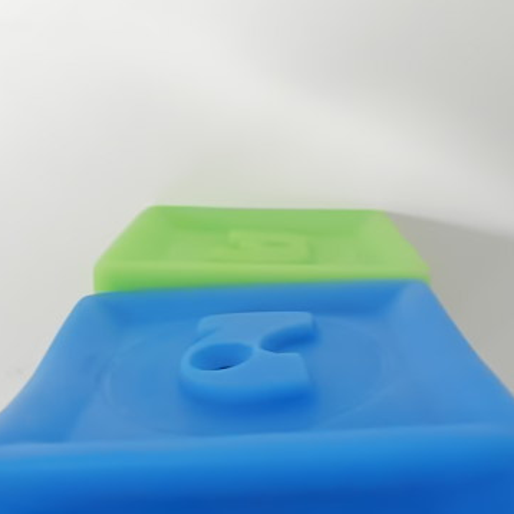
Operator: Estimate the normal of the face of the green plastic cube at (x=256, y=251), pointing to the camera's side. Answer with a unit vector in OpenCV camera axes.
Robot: x=0.02, y=-0.97, z=-0.24
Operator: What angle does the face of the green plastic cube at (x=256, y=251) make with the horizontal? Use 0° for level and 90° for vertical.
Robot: 89 deg
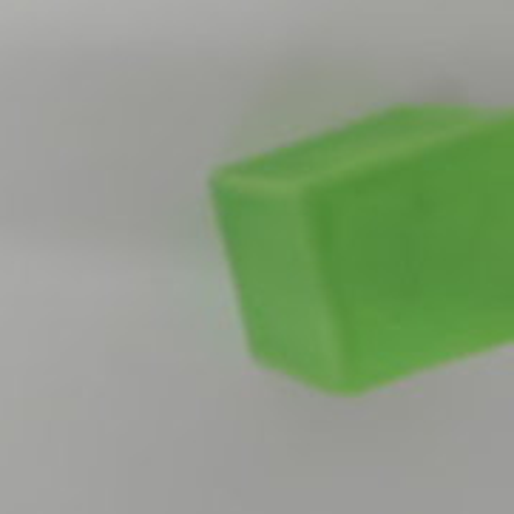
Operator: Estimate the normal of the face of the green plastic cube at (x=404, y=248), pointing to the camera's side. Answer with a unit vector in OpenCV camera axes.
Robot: x=0.37, y=0.10, z=-0.92
